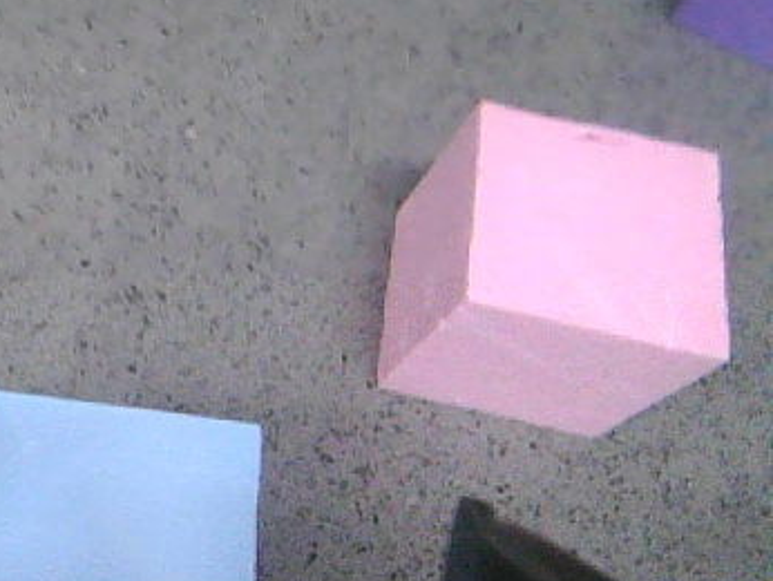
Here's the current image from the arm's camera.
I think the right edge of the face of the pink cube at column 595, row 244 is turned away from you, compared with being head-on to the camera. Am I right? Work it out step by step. Normal (right, down, forward): [0.33, -0.46, -0.83]
Result: yep
